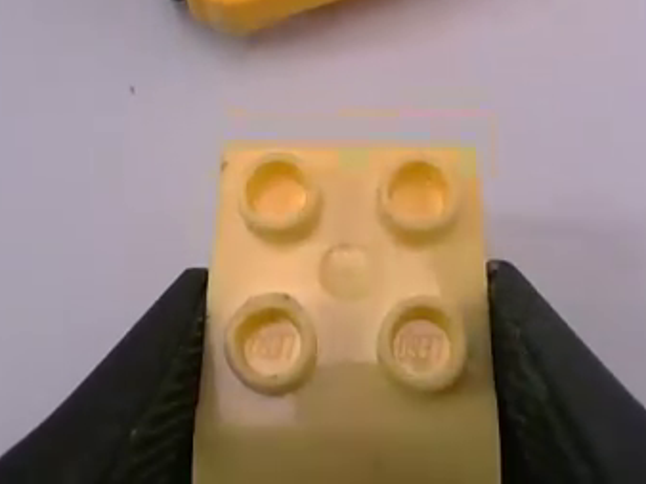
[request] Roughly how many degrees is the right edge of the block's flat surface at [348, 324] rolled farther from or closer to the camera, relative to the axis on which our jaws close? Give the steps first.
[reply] Normal (right, down, forward): [-0.04, -0.25, -0.97]
Line between the fingertips: [1.00, 0.00, -0.04]
Result: 0 deg
